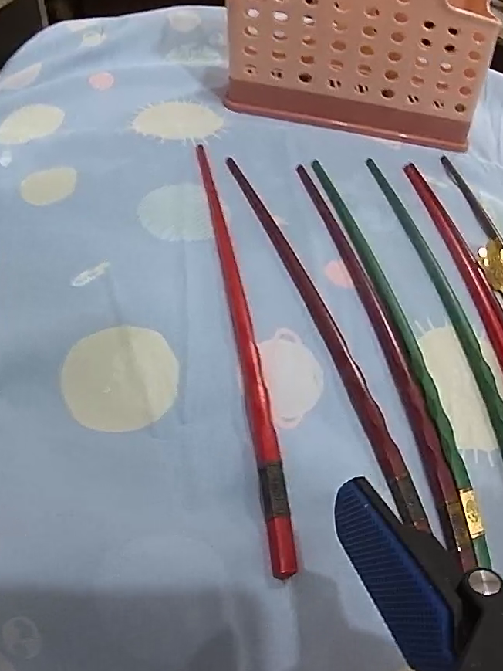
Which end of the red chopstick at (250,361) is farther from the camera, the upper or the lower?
Upper.
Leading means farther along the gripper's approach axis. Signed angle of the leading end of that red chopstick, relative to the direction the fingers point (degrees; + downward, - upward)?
-39
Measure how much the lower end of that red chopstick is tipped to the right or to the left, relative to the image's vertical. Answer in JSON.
{"direction": "right", "degrees": 11}
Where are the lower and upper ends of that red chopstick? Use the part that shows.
(286,579) and (198,145)
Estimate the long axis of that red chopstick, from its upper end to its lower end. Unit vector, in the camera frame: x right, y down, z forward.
x=0.18, y=0.81, z=-0.57
